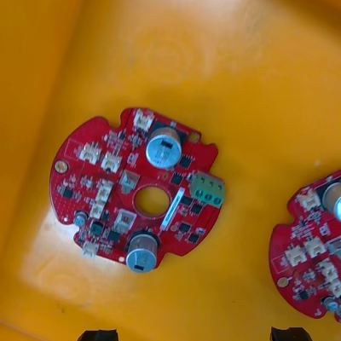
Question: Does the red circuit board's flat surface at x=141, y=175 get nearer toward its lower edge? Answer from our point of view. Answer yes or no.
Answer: no

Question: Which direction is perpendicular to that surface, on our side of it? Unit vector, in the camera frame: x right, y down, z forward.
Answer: [-0.01, 0.38, -0.92]

